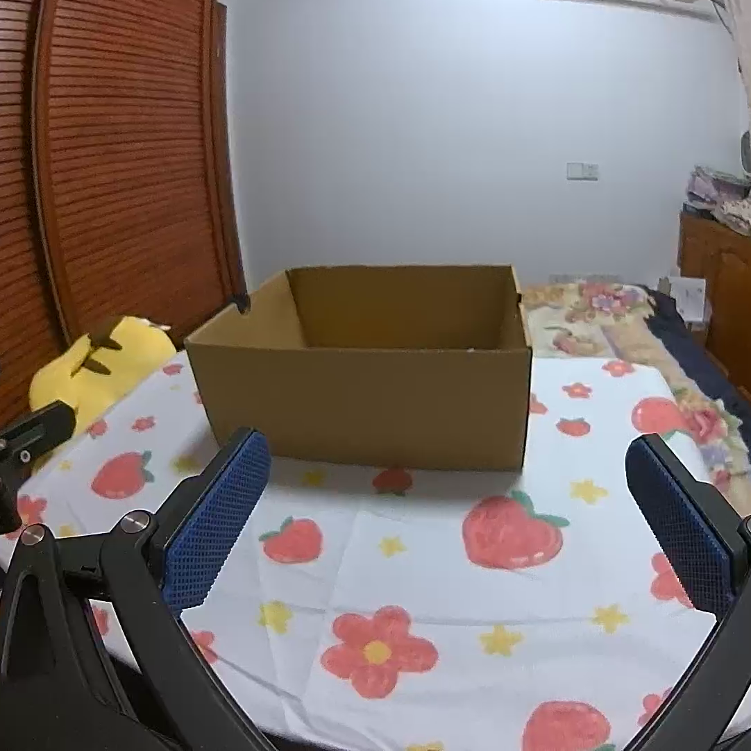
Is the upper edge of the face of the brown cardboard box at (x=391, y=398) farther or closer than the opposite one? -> Closer.
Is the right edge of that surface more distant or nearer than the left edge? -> Nearer.
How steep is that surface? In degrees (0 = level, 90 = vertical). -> 88°.
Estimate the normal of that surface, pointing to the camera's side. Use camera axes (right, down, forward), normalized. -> (-0.22, 0.54, -0.81)
